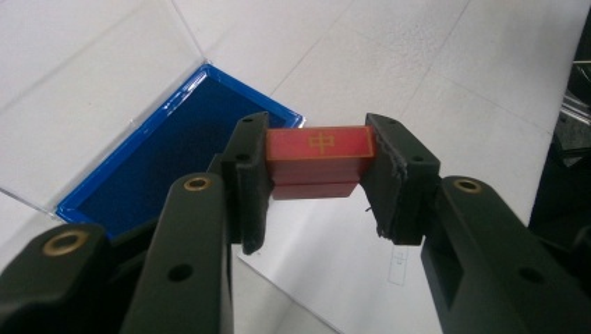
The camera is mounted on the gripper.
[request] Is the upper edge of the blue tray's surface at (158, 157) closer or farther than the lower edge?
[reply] Farther
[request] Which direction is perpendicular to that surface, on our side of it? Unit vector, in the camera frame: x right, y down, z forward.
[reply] (0.09, -0.42, -0.90)
